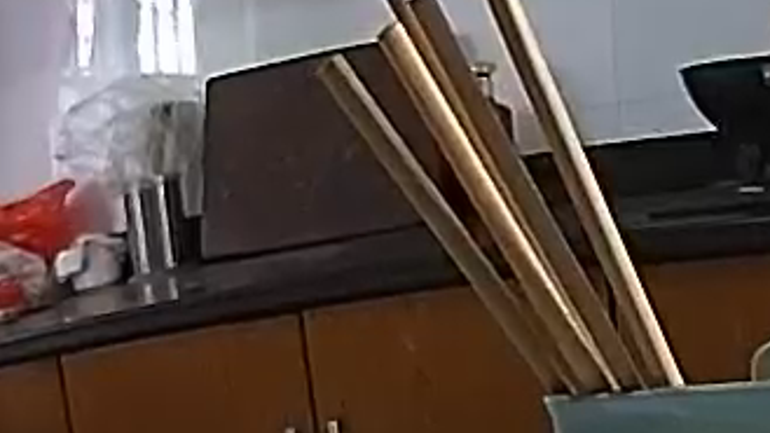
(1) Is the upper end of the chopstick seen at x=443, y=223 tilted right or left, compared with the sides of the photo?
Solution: Left.
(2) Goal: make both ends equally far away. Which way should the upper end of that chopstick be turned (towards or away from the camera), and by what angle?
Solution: Turn it away from the camera by 8 degrees.
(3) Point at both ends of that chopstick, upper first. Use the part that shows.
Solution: x=326, y=56 and x=565, y=390
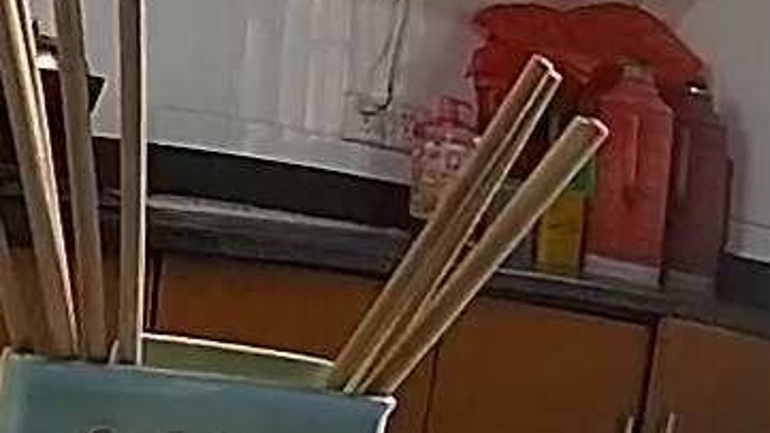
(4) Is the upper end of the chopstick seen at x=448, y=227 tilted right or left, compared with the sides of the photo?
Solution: Right.
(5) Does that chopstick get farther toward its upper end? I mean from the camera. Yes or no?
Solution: No.
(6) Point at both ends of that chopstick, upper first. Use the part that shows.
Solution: x=552, y=65 and x=338, y=388
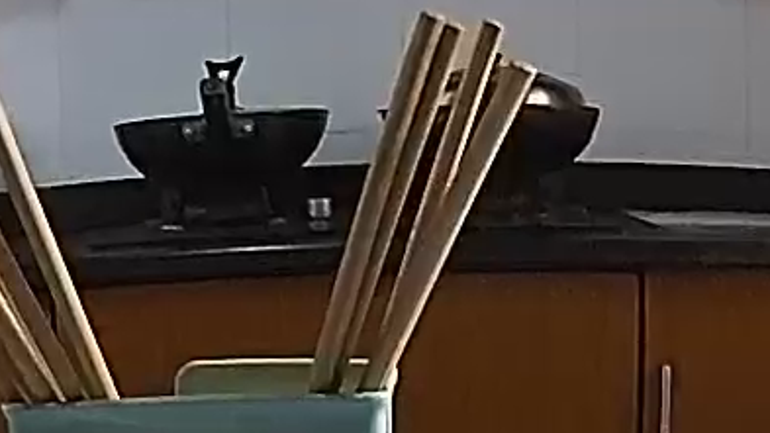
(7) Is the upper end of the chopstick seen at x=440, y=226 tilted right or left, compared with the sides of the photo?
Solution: Right.
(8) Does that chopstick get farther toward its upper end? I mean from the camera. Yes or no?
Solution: No.
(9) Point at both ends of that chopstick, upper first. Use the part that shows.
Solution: x=516, y=61 and x=367, y=393
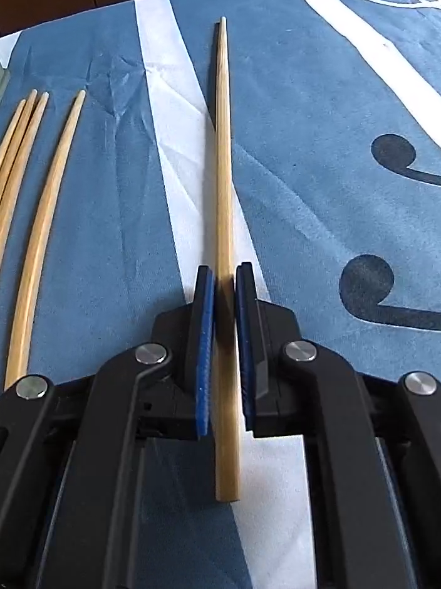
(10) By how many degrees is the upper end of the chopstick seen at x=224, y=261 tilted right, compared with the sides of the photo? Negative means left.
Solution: -1
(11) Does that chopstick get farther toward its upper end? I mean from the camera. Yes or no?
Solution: Yes.
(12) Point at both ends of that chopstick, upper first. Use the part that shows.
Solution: x=222, y=17 and x=227, y=501
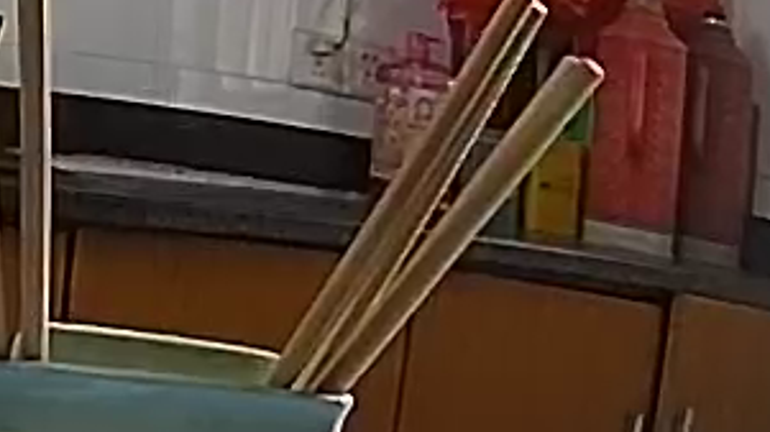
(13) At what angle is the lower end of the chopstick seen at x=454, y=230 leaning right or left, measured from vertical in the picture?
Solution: Left by 39 degrees.
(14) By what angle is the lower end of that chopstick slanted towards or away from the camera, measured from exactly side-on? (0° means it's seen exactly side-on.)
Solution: Away by 6 degrees.
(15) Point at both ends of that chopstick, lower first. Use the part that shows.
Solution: x=312, y=398 and x=590, y=61
